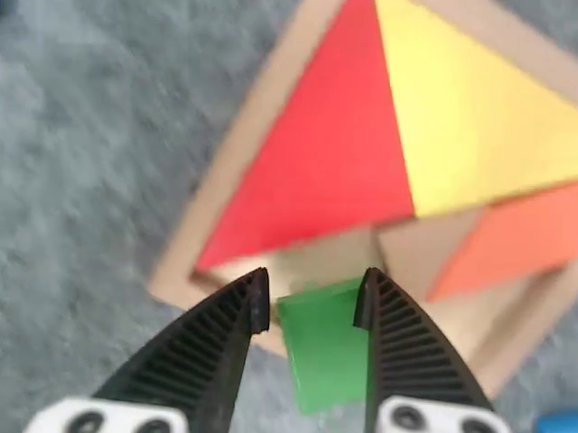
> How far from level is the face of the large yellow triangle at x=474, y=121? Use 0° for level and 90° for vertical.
4 deg
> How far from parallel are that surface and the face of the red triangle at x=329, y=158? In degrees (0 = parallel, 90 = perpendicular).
3 deg
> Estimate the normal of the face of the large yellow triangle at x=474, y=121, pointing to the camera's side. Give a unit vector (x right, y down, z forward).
(0.03, 0.22, -0.97)
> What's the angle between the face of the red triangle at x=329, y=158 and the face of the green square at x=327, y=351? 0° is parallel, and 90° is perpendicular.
4 deg
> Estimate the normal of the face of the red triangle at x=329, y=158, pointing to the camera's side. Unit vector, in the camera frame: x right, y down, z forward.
(-0.01, 0.26, -0.97)
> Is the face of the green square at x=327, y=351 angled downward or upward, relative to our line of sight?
down
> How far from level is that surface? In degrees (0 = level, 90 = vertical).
4 deg
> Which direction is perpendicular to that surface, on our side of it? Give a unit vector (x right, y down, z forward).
(0.06, 0.25, -0.97)
